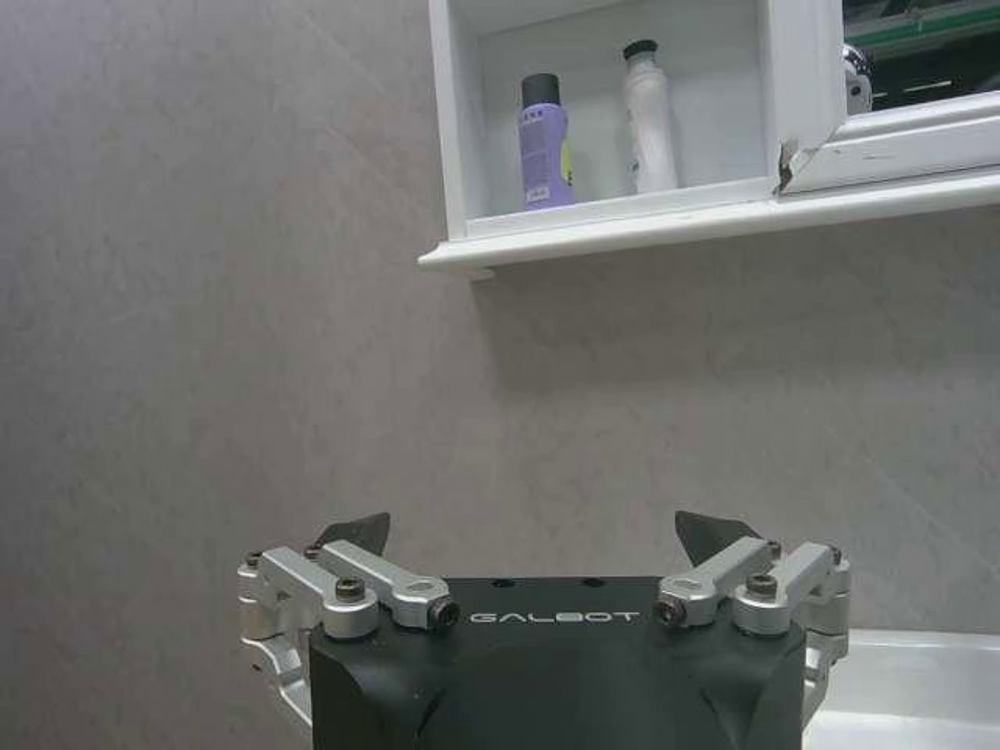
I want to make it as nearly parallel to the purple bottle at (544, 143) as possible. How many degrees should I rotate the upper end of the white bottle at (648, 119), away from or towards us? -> turn it away from us by 1°
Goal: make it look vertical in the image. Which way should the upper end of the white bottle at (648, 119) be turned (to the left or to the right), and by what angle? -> turn it to the right by 6°
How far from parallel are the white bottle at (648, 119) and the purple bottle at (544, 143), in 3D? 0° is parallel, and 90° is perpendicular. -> 2°
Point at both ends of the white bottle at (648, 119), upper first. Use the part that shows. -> (640, 40) and (656, 191)
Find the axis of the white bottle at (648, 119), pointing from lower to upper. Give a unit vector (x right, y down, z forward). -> x=-0.11, y=-0.99, z=-0.01
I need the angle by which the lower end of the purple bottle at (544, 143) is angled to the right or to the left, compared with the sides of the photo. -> to the right by 4°
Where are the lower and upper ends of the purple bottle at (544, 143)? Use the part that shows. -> (549, 208) and (539, 73)
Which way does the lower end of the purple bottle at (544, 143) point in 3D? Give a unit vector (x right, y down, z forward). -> x=0.08, y=1.00, z=-0.01
